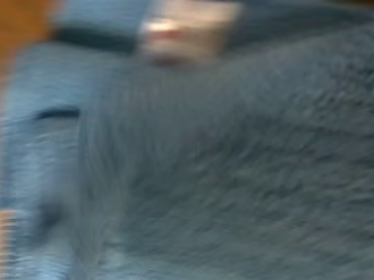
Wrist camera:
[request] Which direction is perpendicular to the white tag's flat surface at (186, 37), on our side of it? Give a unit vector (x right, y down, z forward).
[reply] [0.24, 0.15, -0.96]
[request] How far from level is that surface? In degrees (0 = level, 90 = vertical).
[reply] 2°
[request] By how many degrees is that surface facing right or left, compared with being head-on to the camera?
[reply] right by 13°
